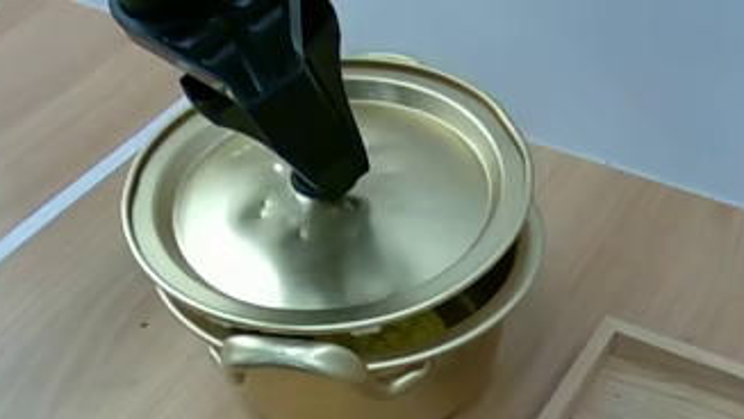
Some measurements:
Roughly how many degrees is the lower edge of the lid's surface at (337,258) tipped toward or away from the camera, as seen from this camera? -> 48 deg toward the camera
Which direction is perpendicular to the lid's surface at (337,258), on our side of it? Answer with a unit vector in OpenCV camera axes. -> (-0.06, -0.77, -0.63)
